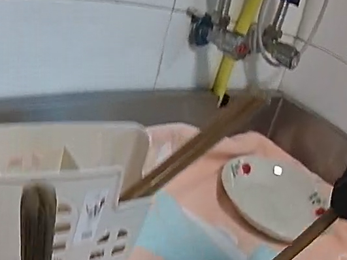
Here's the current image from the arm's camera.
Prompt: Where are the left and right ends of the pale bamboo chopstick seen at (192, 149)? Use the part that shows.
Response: (123, 205) and (260, 92)

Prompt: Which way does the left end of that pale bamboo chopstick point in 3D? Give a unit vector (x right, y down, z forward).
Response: x=-0.61, y=0.56, z=0.56

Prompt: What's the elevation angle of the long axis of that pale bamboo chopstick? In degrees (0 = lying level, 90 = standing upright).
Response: 62 degrees

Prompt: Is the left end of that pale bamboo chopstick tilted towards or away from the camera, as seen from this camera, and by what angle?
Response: 36 degrees away

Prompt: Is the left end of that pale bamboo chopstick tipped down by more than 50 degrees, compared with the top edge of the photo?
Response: no

